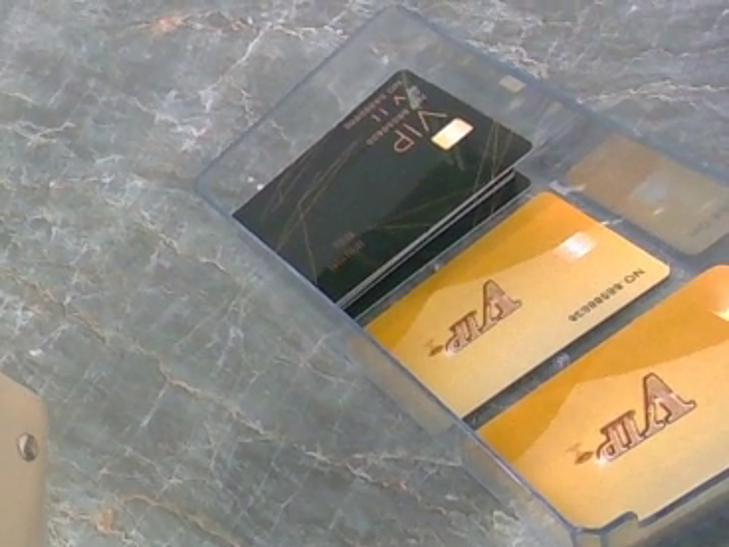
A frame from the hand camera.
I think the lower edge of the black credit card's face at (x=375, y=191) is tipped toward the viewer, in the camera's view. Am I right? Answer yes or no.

Yes.

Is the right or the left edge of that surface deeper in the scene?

The left edge.

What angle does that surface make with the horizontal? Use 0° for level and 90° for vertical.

2°.

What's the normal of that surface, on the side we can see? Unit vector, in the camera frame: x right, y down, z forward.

[-0.20, -0.50, -0.84]

